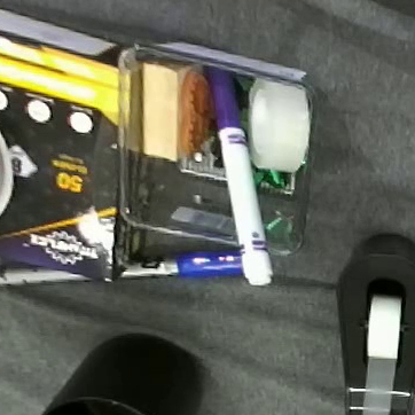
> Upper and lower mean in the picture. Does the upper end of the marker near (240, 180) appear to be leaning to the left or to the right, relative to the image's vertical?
To the left.
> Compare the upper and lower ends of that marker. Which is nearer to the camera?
The lower end.
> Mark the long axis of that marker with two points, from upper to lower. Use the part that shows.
(219, 66) and (260, 285)
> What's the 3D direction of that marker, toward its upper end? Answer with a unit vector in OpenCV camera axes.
(-0.11, -0.91, 0.41)
